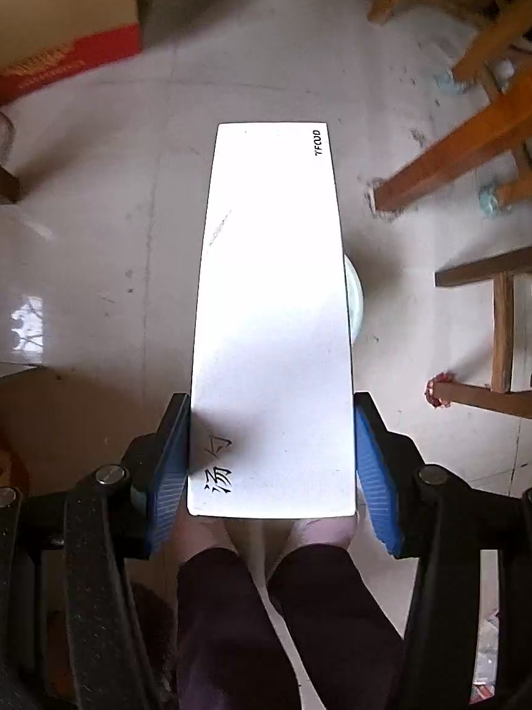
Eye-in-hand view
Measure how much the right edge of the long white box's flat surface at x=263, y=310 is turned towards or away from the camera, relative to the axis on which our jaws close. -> Towards by 2°.
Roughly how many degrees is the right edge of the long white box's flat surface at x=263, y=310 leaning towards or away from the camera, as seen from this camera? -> Towards by 2°.
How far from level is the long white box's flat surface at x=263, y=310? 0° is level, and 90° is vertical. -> 22°.
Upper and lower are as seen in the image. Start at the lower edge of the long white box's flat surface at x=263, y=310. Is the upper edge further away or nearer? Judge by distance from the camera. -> Further away.
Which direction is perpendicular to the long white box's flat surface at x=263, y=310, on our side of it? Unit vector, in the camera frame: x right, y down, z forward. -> (-0.03, -0.26, -0.97)
